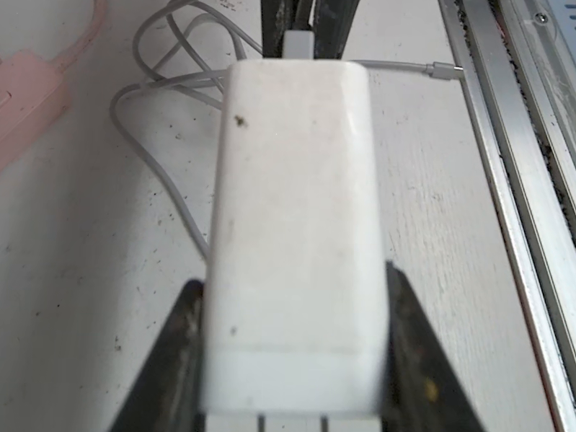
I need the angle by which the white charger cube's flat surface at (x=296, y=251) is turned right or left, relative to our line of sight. 0°
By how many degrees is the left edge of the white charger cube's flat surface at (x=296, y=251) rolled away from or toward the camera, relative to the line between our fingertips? 1° away
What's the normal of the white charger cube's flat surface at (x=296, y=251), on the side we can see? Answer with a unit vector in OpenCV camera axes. (-0.01, -0.16, -0.99)
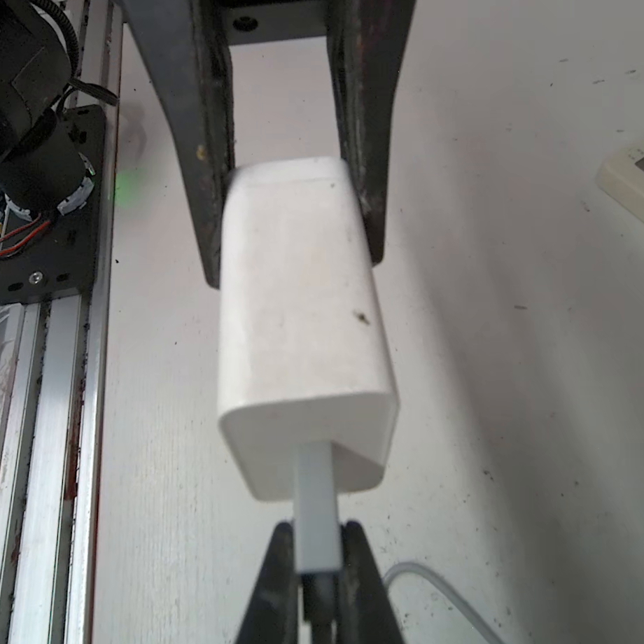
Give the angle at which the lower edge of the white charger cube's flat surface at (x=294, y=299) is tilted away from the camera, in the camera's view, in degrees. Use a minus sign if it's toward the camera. -34
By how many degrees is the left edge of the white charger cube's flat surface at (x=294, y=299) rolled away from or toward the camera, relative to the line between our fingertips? 1° away
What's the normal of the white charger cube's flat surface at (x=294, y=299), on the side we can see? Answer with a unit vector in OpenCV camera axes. (0.00, -0.52, -0.86)
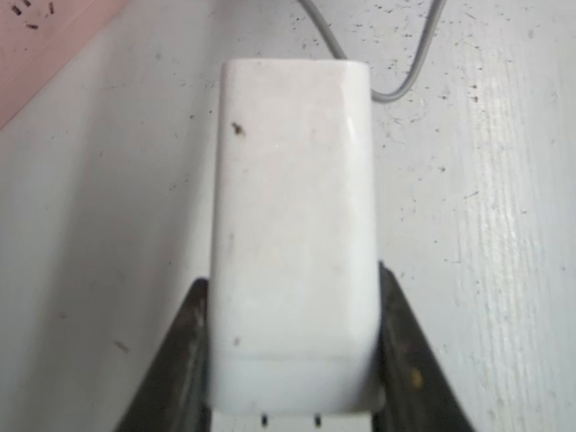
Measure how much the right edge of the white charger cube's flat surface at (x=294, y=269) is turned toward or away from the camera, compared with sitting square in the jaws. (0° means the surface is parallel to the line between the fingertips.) 1° toward
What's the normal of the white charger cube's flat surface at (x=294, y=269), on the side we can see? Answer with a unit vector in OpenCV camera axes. (-0.01, -0.01, -1.00)
